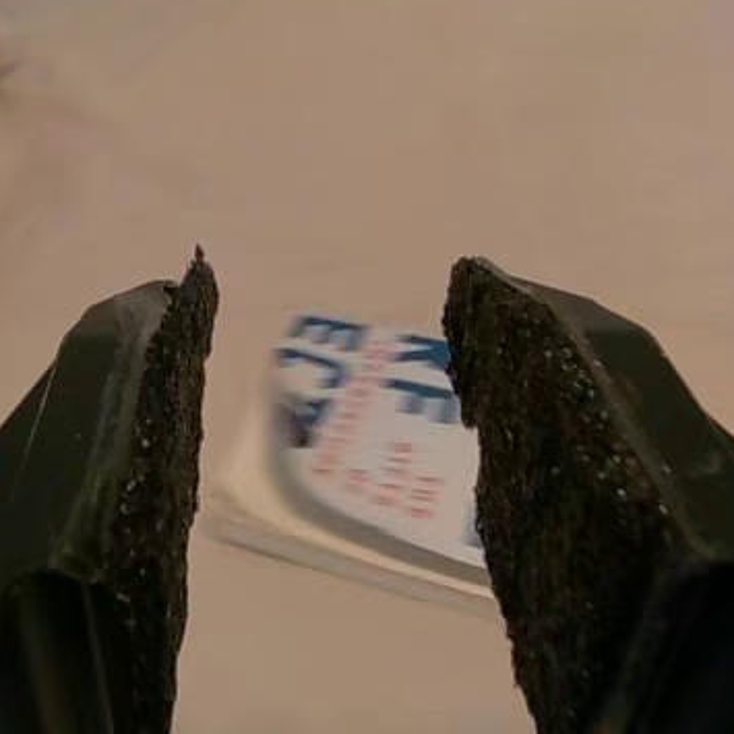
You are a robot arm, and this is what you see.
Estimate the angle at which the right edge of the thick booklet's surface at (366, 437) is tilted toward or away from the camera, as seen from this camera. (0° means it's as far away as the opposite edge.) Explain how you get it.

Normal (right, down, forward): [0.00, -0.71, -0.70]
Result: 0 deg

